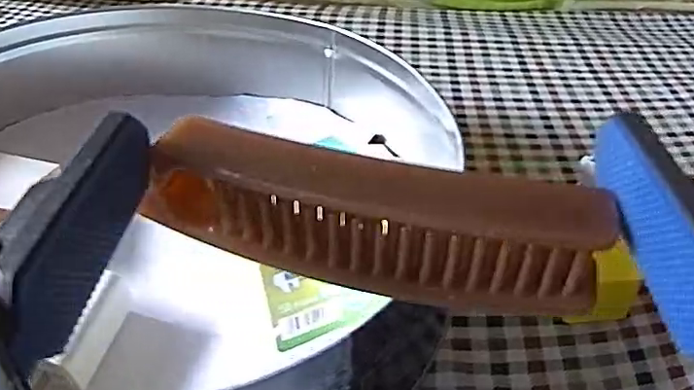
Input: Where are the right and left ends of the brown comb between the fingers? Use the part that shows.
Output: x=644, y=267 and x=149, y=161
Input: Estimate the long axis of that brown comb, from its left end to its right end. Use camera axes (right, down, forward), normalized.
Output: [0.96, 0.23, -0.16]
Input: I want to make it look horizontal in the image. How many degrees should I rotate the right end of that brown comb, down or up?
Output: Turn it up by 12 deg
